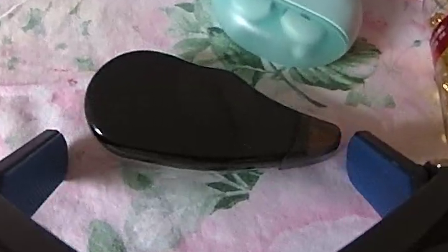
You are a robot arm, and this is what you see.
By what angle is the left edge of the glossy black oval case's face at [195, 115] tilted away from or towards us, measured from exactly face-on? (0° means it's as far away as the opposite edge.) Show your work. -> Normal (right, down, forward): (0.05, -0.42, -0.90)
Result: 0°
